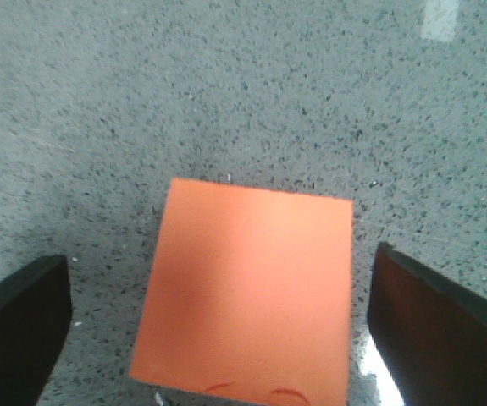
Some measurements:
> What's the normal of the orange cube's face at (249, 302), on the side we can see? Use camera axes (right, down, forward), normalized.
x=-0.05, y=-0.32, z=-0.94
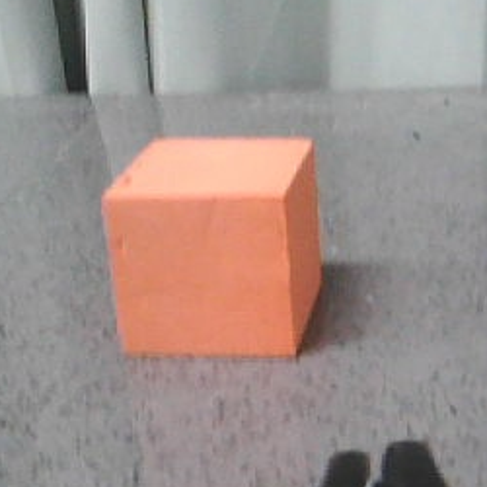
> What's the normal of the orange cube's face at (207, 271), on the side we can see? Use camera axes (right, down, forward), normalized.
x=-0.20, y=0.40, z=-0.90
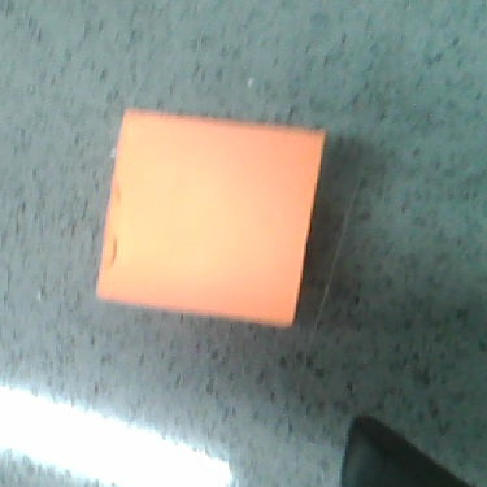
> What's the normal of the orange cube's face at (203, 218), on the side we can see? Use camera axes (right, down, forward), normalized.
x=0.01, y=-0.14, z=-0.99
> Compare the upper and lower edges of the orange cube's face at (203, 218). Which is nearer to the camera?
the lower edge
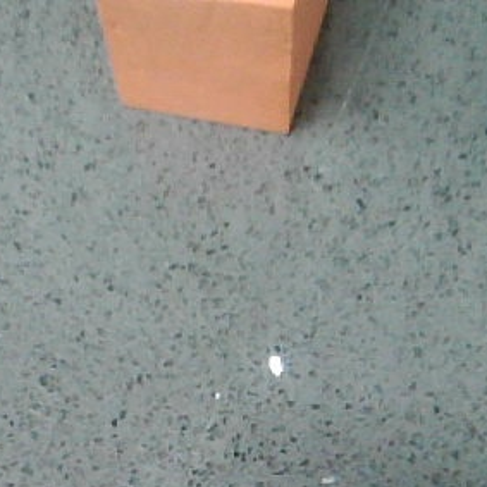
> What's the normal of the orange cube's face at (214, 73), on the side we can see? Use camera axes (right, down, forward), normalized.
x=-0.24, y=0.86, z=-0.45
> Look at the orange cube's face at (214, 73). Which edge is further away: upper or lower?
the lower edge
